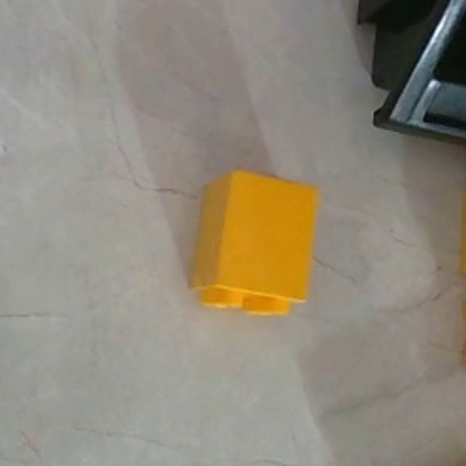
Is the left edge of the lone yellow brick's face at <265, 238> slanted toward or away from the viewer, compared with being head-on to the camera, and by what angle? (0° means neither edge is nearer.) toward by 20 degrees
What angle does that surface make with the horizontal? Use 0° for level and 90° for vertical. 1 degree
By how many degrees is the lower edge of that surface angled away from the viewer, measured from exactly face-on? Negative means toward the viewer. -6
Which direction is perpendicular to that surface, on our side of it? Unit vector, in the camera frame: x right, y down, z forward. (0.30, -0.10, -0.95)
